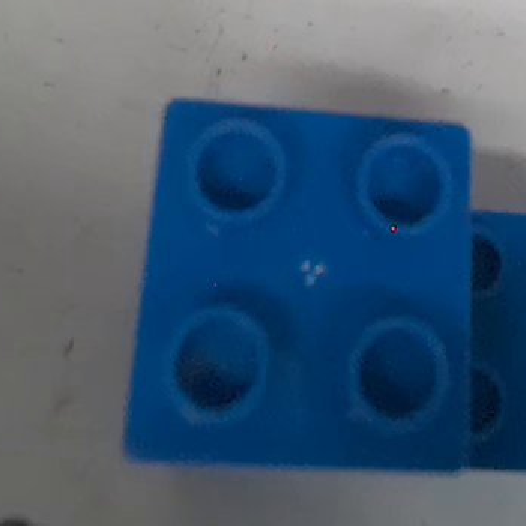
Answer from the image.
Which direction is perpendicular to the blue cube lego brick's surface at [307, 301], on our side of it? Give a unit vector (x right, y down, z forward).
x=0.03, y=-0.12, z=-0.99
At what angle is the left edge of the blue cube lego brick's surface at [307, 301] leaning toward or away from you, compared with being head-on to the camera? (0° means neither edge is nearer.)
toward by 4 deg
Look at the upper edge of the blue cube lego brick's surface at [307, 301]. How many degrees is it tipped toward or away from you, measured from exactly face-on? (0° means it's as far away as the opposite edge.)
away by 5 deg
